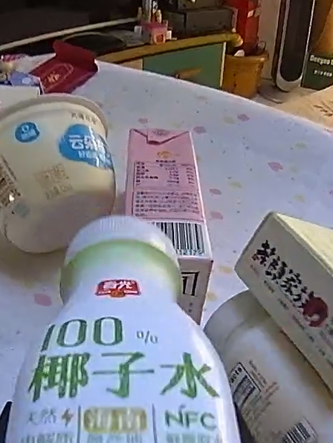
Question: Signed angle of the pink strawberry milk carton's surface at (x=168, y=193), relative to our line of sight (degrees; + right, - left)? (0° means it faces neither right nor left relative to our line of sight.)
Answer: 5

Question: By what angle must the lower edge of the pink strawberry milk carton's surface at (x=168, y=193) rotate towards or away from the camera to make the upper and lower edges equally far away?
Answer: Turn it 56° away from the camera

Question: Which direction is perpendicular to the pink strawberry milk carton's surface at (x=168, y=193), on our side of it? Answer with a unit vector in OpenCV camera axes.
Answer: (0.05, -0.79, -0.61)

